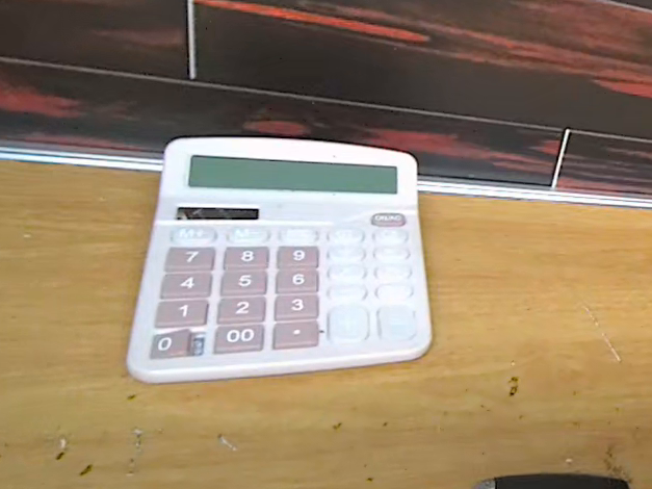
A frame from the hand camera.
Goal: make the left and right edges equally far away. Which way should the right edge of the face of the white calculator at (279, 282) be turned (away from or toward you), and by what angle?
0 degrees
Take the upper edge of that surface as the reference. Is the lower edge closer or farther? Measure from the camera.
Closer
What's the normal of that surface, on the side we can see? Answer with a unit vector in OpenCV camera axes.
(0.03, -0.70, -0.71)
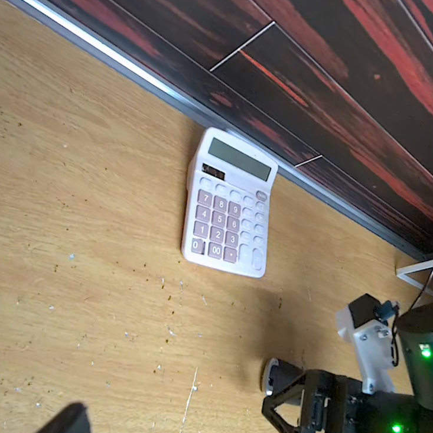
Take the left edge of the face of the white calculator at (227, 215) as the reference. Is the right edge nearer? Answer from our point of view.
No
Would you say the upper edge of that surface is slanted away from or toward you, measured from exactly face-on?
Away
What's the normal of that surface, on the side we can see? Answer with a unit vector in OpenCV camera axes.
(0.62, -0.17, -0.77)
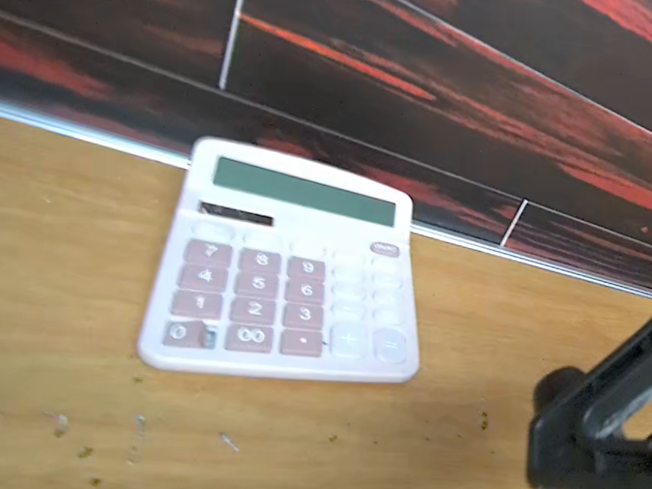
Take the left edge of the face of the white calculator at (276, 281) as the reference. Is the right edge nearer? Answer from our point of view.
No
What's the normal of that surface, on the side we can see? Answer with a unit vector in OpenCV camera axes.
(0.24, -0.72, -0.65)
